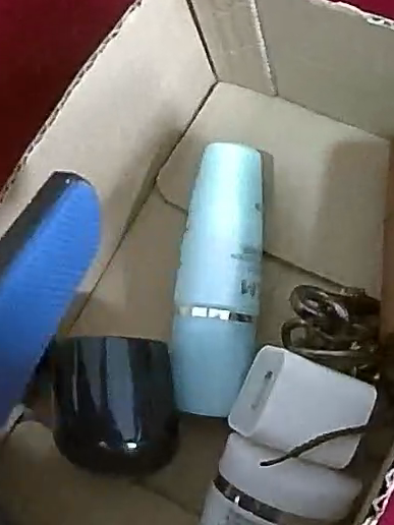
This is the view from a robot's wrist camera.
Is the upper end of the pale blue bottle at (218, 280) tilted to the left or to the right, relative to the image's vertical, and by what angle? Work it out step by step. Ends: upper (235, 143); lower (205, 416)
Result: 6° right
